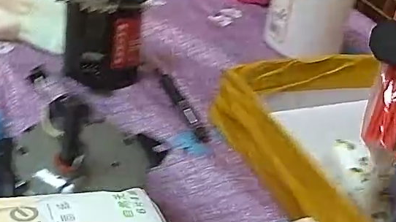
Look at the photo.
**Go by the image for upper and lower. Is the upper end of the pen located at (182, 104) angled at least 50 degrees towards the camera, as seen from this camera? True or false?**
False.

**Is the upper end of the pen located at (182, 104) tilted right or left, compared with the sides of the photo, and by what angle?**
35 degrees left.

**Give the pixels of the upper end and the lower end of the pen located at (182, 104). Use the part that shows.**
(155, 67) and (207, 142)

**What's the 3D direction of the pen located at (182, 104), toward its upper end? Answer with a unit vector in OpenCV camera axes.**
[-0.47, -0.66, 0.59]

